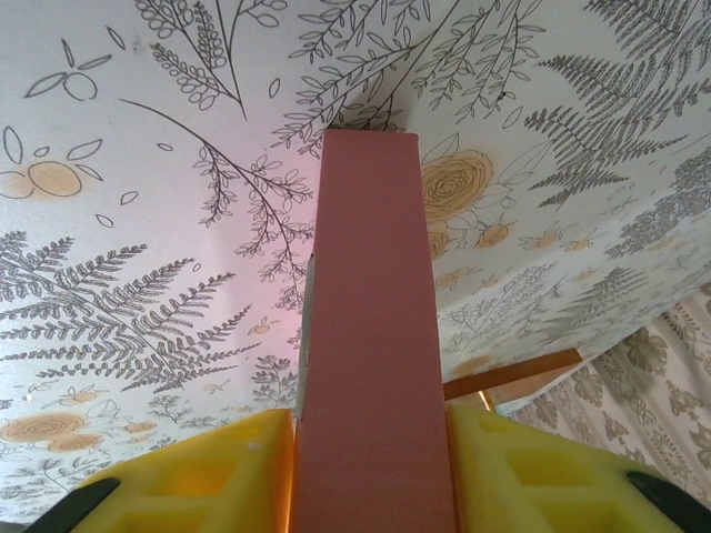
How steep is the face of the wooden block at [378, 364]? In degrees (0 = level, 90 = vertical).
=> 90°.
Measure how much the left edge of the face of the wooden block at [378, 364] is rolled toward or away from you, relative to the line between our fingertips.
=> 8° toward me.
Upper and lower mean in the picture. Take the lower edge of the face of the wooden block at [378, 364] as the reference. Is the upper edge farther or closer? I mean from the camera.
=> Farther.
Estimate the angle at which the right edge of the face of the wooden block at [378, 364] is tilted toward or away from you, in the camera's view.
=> 9° away from me.
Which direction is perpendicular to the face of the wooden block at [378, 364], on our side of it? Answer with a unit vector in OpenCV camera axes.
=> [0.11, -0.56, -0.82]
